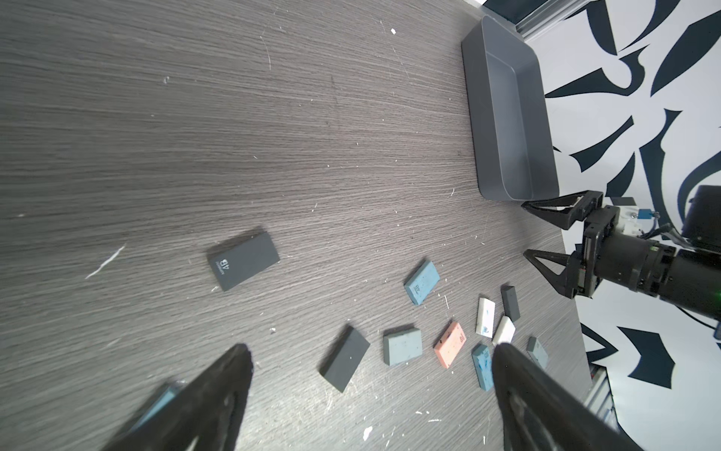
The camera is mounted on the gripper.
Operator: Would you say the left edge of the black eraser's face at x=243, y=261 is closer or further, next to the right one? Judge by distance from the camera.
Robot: closer
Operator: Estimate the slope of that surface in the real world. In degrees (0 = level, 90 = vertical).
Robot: 4°
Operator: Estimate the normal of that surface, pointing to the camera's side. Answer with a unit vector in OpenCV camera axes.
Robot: x=0.58, y=-0.10, z=-0.81
